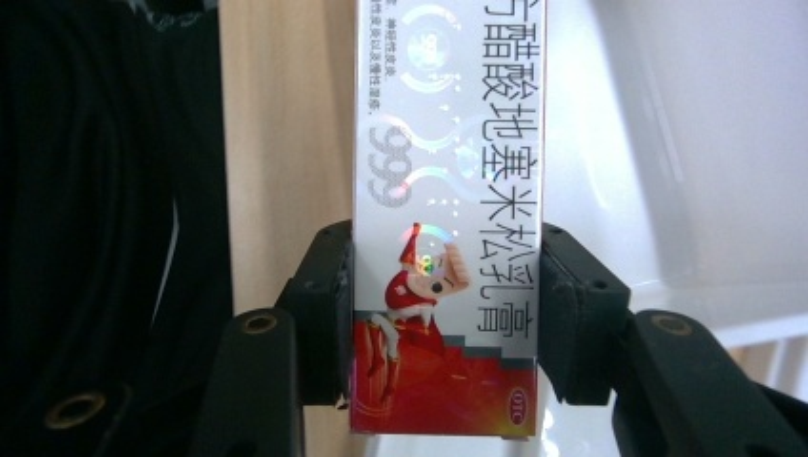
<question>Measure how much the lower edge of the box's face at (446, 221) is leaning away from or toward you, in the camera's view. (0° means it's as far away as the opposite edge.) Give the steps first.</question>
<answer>Normal (right, down, forward): (-0.05, -0.02, -1.00)
Result: 2 degrees toward</answer>
